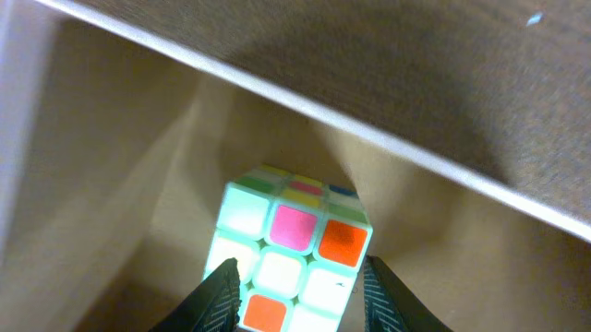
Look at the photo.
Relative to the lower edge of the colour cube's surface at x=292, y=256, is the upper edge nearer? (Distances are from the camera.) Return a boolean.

true

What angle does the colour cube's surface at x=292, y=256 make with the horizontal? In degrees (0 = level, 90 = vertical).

3°

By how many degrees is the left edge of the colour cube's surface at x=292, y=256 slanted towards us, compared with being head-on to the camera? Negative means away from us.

-3

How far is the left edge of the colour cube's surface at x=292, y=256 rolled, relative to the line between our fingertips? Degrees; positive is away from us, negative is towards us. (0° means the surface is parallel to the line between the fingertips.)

3

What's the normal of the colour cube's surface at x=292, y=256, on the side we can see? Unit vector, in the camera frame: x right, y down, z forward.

(-0.04, 0.11, -0.99)

